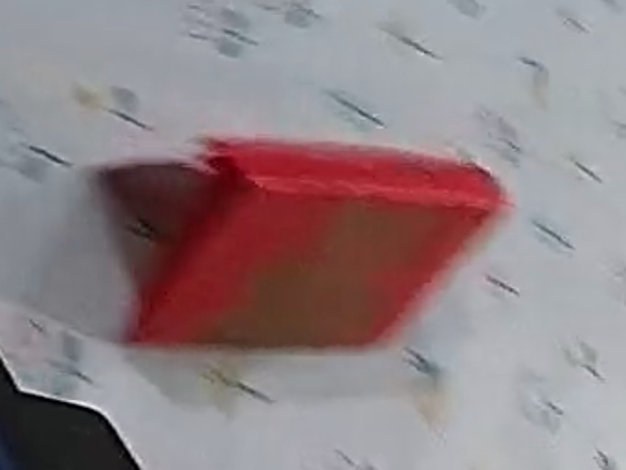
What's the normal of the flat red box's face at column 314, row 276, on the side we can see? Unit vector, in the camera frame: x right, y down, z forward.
(0.41, 0.74, -0.53)

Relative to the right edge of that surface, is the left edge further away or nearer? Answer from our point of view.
Nearer.

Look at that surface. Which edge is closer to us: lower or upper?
The upper edge.

